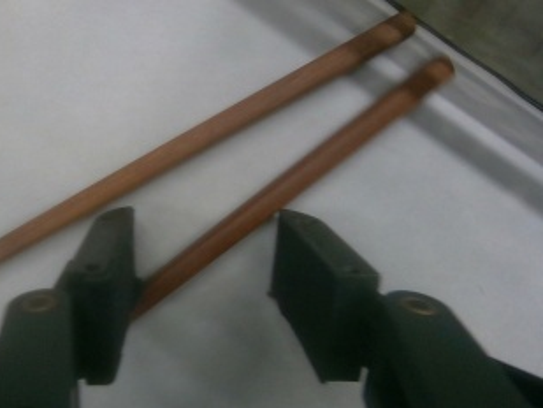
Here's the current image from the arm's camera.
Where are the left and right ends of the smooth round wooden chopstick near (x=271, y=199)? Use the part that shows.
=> (x=127, y=310) and (x=449, y=60)
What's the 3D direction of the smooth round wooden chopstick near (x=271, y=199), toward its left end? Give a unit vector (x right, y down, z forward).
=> (-0.76, 0.61, -0.21)
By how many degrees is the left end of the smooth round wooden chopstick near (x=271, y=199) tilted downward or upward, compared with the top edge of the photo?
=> 38 degrees down
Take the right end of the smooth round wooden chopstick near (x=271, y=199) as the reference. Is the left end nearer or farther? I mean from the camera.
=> nearer
